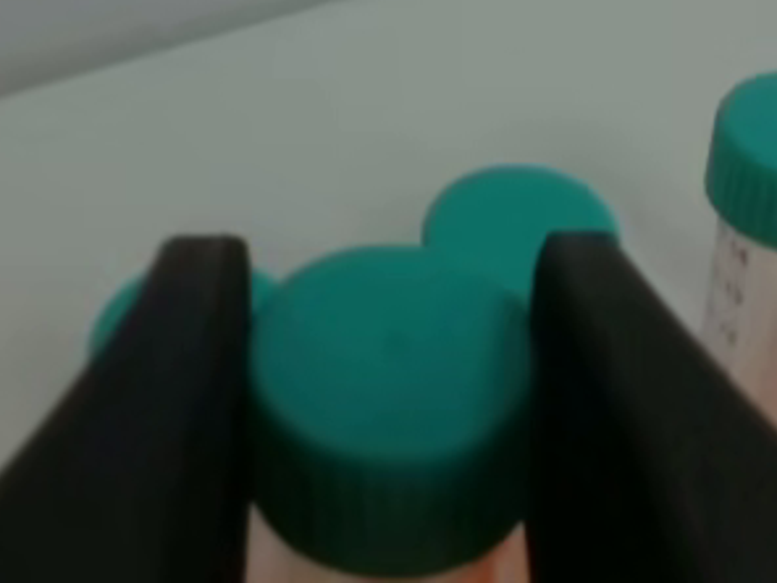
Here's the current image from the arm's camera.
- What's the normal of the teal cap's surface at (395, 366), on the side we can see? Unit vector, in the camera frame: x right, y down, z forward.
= [0.06, -0.77, -0.63]
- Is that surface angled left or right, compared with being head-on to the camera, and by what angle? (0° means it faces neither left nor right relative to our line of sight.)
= Right by 5°.
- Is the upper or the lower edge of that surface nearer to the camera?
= The lower edge.
